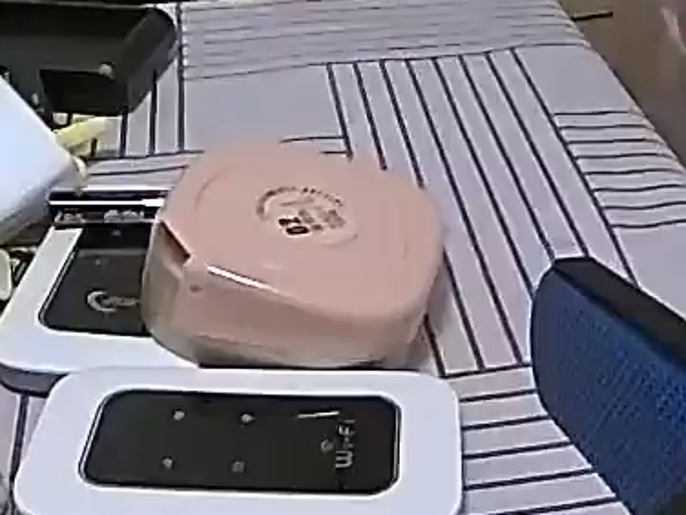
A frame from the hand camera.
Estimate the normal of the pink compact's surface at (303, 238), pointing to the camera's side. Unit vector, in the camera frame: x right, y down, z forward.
x=0.20, y=-0.80, z=-0.57
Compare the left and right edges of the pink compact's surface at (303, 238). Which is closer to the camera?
left
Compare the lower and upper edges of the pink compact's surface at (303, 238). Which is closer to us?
lower
